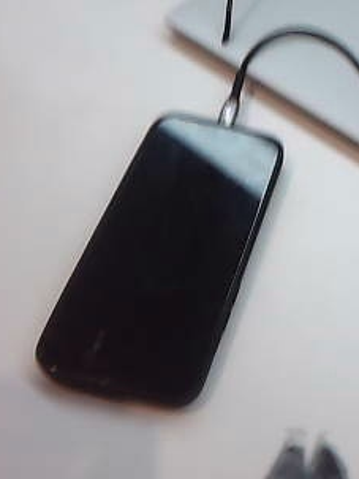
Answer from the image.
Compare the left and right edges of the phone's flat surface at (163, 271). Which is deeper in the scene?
The left edge
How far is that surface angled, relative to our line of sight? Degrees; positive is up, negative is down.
28
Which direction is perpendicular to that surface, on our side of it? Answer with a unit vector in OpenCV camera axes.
[-0.12, -0.51, -0.85]
